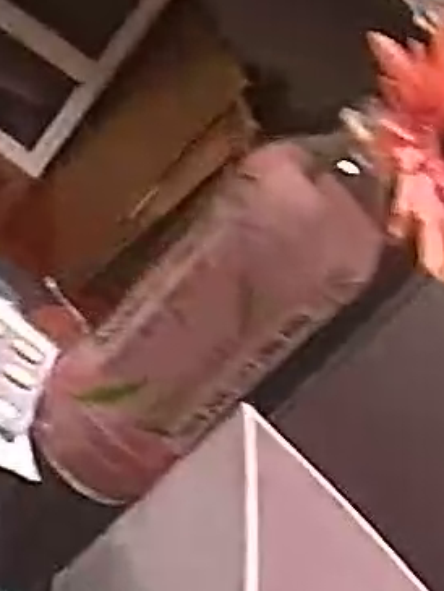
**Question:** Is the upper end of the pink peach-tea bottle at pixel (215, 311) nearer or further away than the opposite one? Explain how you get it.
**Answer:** Ends: upper (369, 151); lower (53, 470)
Axis, lower to upper (right, down, forward): (0.69, -0.67, -0.27)
Result: Nearer.

